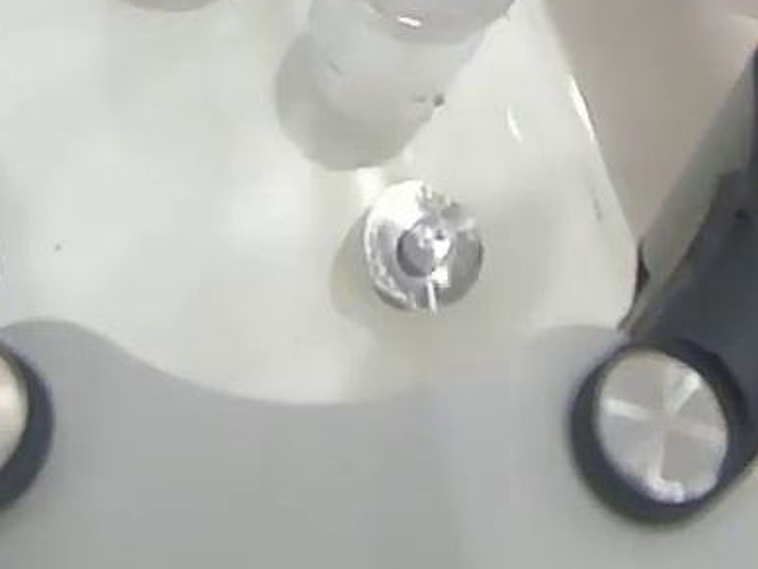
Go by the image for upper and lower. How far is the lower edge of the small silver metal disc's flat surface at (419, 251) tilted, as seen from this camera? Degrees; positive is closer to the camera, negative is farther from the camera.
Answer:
2
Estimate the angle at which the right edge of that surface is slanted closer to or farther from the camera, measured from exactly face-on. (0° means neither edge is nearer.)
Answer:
6° farther
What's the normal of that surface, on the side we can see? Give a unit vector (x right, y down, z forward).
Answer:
(0.06, -0.01, -1.00)
